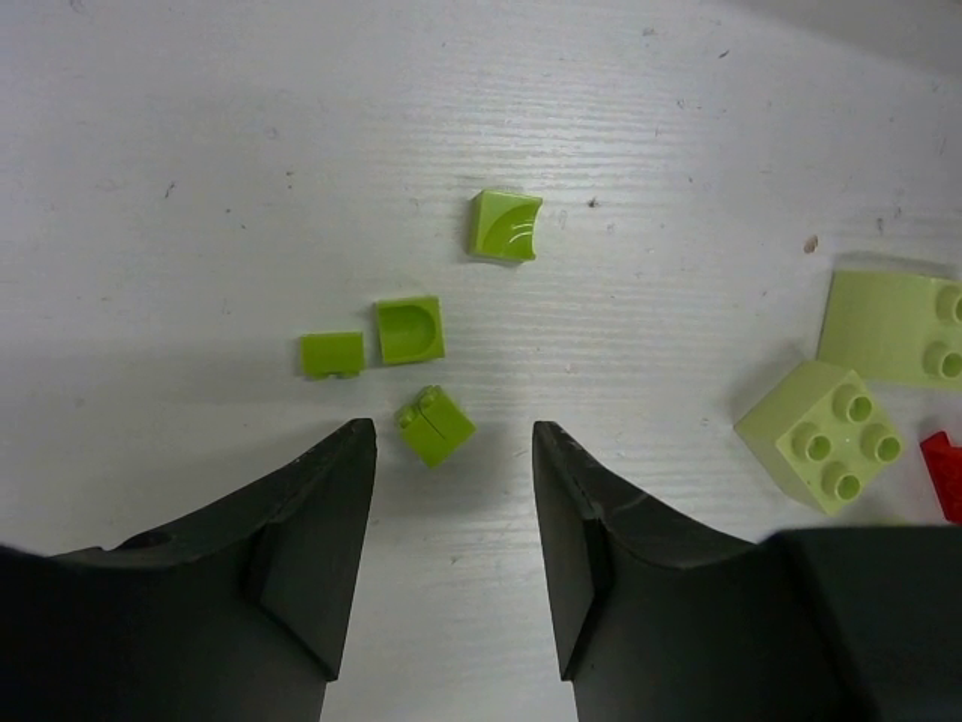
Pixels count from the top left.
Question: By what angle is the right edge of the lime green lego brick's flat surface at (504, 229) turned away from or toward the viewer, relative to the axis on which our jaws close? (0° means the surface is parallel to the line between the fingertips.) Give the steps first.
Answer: Normal (right, down, forward): [0.39, 0.32, -0.86]
Line between the fingertips: [1.00, -0.01, -0.01]
Result: 24° away from the viewer

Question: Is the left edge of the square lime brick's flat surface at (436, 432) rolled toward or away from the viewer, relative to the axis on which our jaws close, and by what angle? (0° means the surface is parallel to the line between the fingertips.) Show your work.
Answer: Normal (right, down, forward): [0.14, 0.07, -0.99]
Line between the fingertips: [1.00, -0.01, -0.01]
Result: 8° toward the viewer

